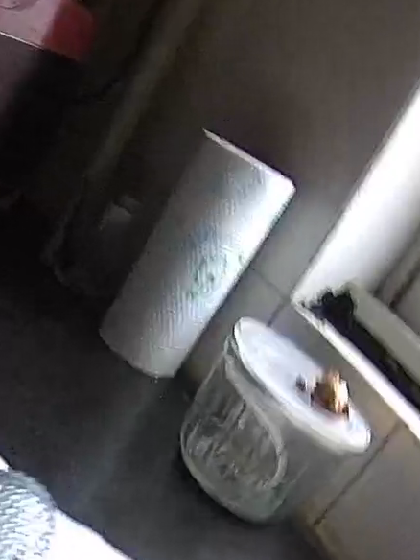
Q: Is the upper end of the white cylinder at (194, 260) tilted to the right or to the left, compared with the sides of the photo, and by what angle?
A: 32° right.
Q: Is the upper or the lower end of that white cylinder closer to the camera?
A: Upper.
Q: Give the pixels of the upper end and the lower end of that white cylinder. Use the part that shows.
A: (256, 158) and (129, 363)
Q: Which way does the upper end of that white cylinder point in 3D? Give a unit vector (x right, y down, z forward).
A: [0.53, -0.83, -0.18]
